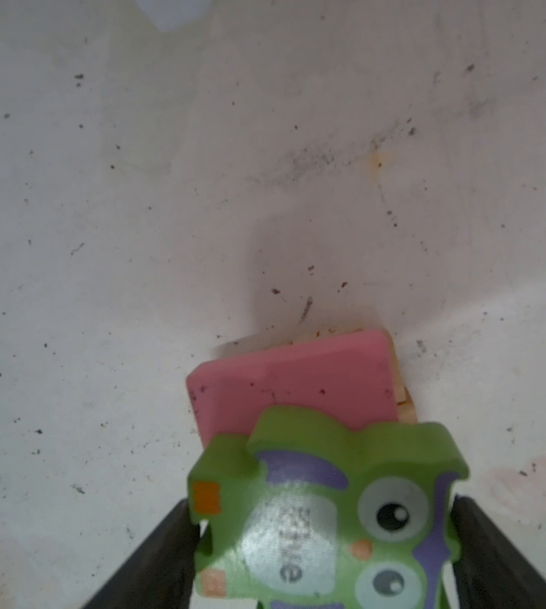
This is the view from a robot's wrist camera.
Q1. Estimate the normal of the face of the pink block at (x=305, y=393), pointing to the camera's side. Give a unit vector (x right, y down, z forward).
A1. (-0.18, 0.12, -0.98)

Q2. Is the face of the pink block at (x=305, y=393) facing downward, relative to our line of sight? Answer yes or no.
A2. yes

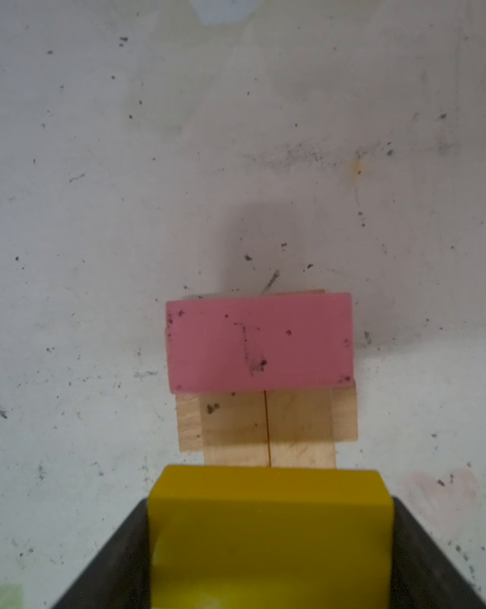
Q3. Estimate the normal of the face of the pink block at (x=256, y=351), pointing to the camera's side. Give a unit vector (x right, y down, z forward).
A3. (-0.07, 0.01, -1.00)

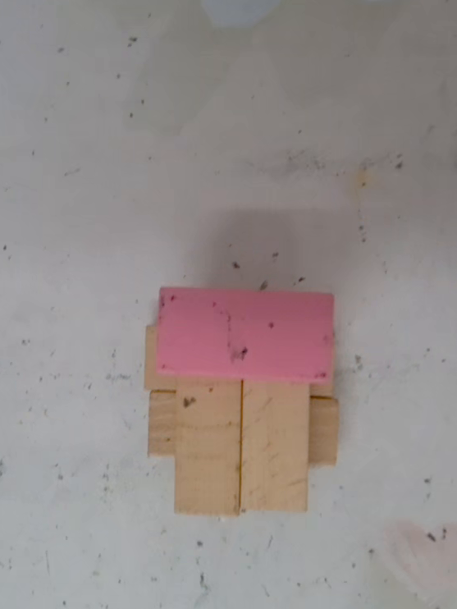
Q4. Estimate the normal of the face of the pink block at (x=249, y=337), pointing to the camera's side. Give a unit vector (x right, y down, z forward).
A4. (-0.03, -0.15, -0.99)

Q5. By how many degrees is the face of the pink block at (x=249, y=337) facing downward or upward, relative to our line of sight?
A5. up by 6°

